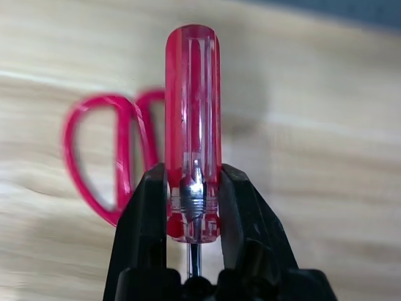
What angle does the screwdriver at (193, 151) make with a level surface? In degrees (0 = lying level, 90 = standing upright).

4°

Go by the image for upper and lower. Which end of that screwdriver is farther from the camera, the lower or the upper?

upper

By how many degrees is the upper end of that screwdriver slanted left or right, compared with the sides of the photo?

1° right

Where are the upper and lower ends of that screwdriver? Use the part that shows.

(195, 24) and (191, 274)

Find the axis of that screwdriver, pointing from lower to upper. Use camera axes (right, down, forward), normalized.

(0.01, -0.98, 0.19)

